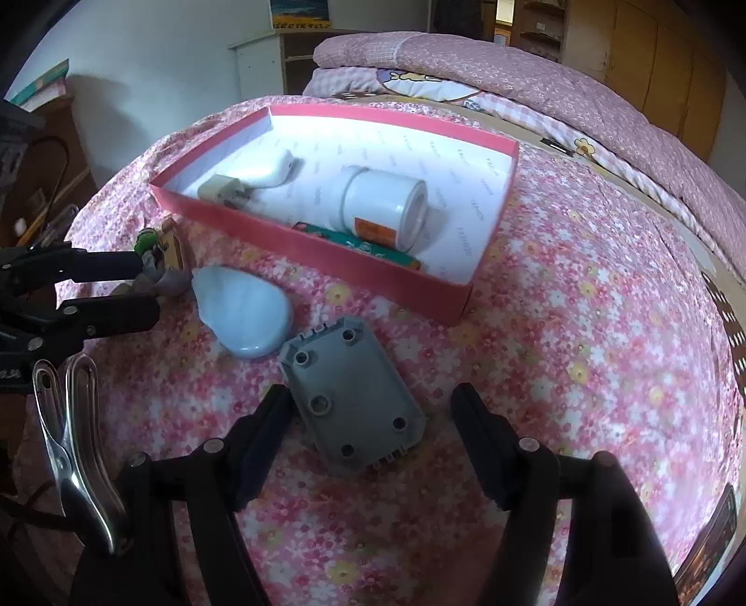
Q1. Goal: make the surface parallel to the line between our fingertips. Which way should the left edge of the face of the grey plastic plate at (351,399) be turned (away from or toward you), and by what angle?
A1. turn it toward me by 2°

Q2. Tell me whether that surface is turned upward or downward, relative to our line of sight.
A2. upward

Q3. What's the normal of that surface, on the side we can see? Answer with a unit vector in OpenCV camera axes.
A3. [-0.04, -0.51, -0.86]

